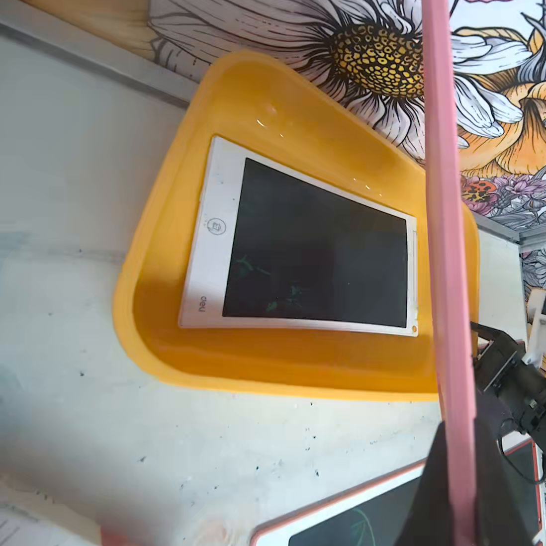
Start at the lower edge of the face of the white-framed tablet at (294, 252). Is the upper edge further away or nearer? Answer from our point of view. further away
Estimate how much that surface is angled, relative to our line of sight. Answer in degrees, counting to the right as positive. 26
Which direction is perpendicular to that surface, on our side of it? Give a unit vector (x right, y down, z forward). x=0.39, y=-0.16, z=-0.91
